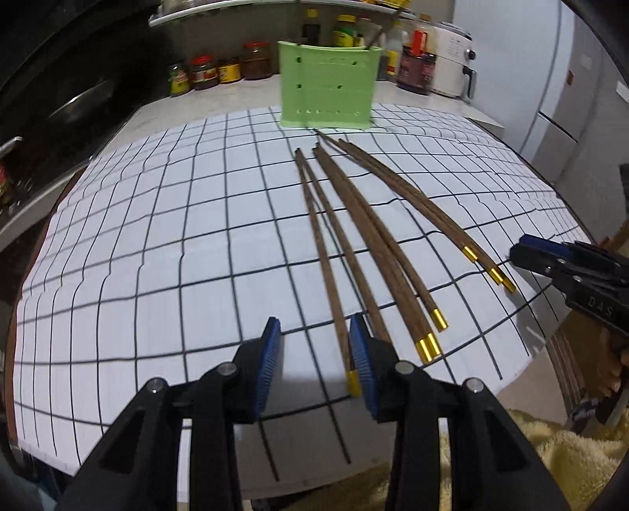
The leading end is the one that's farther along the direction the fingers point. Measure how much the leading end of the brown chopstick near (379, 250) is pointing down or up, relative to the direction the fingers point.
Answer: 39° up.
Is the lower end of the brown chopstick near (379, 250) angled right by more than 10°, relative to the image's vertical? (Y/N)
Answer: Y
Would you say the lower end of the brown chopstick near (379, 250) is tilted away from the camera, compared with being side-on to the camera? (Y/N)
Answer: N
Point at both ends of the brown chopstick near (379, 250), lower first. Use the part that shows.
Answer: (433, 360) and (315, 145)
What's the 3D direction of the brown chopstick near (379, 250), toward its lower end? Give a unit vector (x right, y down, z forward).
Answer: [0.28, 0.76, -0.58]
